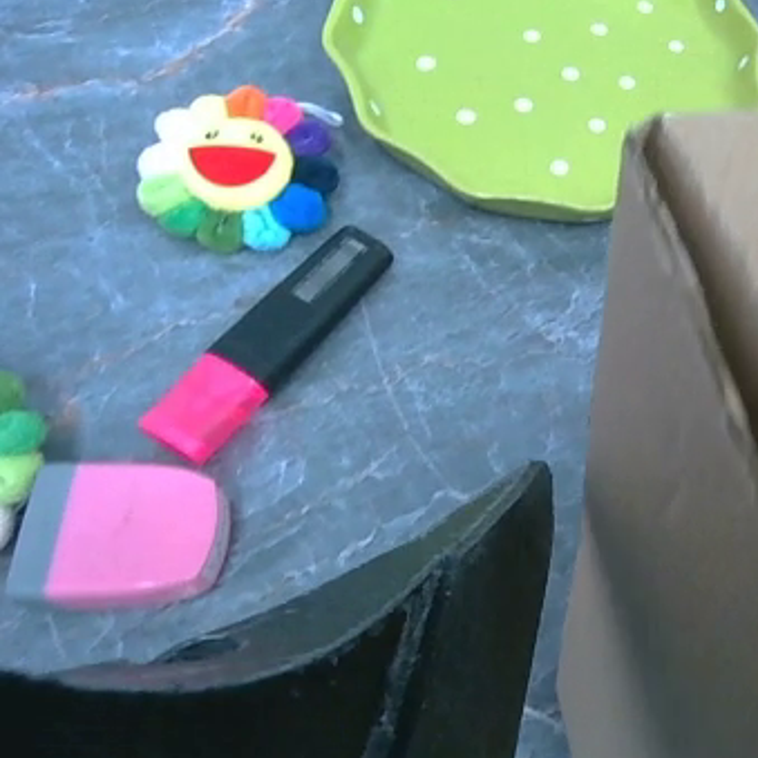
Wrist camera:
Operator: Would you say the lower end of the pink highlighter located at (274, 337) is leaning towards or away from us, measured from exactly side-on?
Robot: towards
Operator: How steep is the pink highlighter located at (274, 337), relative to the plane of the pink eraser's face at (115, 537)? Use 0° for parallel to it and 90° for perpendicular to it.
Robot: 3 degrees
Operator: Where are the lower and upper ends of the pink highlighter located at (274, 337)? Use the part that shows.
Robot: (165, 447) and (373, 236)
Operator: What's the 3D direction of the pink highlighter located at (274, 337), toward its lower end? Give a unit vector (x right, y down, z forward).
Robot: (-0.60, 0.73, -0.33)
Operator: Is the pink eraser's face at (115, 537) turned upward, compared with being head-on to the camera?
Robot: yes
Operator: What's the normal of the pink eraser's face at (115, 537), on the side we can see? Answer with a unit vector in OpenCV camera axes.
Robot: (-0.06, -0.40, -0.91)
